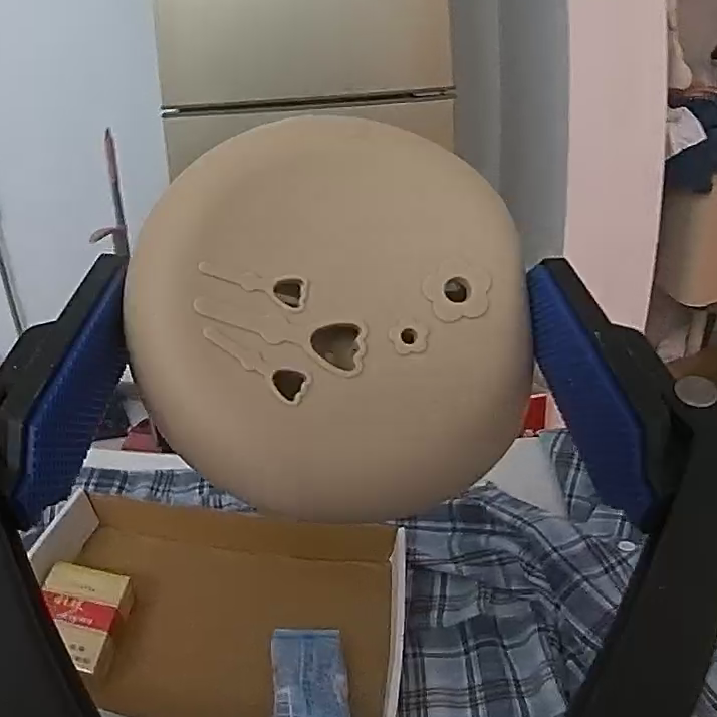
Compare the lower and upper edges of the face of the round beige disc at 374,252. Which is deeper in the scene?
Upper

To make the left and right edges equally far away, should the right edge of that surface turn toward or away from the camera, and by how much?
Turn it toward the camera by 11°

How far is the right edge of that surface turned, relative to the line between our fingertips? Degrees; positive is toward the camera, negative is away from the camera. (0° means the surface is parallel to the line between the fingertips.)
-6

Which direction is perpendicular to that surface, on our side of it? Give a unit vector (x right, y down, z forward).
[0.15, -0.24, -0.96]

